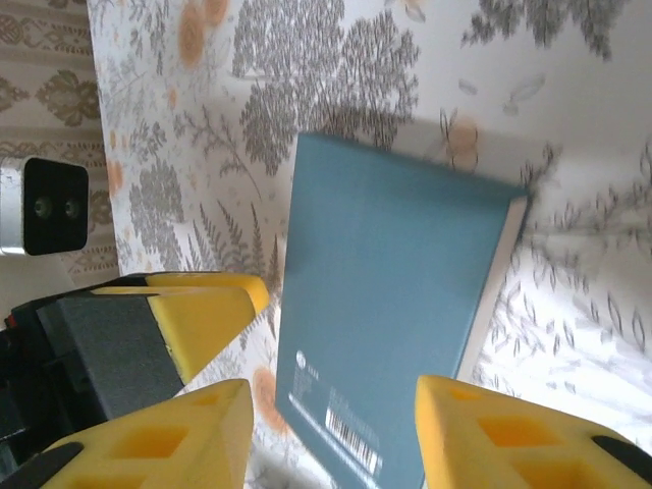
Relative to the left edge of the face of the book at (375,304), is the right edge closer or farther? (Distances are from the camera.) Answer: Closer.
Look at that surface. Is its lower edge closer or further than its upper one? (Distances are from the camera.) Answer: Further.
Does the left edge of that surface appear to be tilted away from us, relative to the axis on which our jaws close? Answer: Yes.
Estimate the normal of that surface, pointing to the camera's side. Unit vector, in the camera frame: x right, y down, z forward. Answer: (-0.75, 0.16, -0.64)
